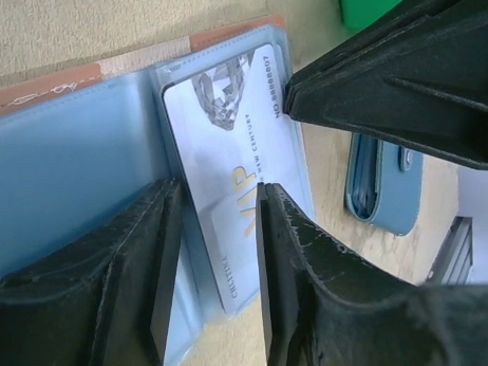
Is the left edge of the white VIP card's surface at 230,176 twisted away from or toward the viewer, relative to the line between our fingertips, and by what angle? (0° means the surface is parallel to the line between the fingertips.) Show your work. Normal (right, down, forward): (0.69, 0.25, -0.68)
Line between the fingertips: (1.00, 0.00, 0.02)
Result: toward by 43°
